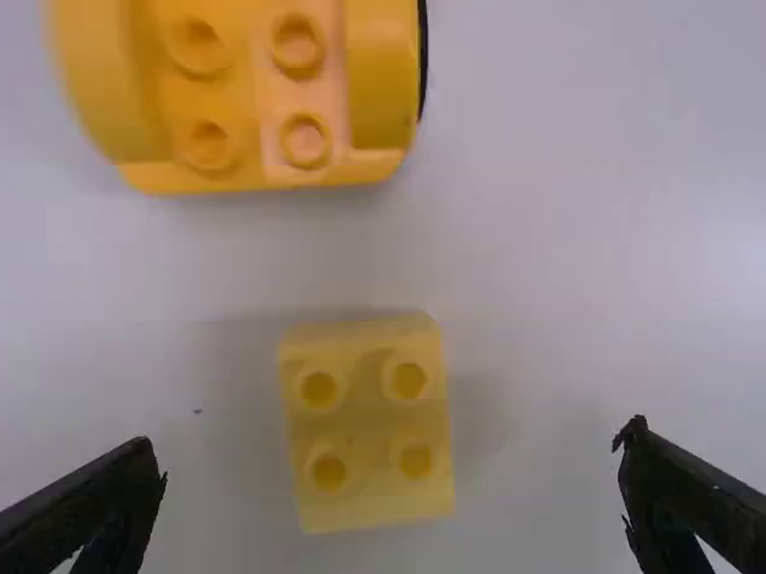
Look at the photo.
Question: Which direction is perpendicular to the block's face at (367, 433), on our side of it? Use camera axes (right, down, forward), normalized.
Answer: [0.05, 0.15, -0.99]

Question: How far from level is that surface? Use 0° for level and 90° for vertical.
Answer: 1°.

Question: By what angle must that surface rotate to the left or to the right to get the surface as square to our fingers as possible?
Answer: Turn it 4° left.

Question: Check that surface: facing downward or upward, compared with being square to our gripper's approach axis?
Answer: Up.

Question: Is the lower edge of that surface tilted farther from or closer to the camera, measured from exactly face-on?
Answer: Farther.

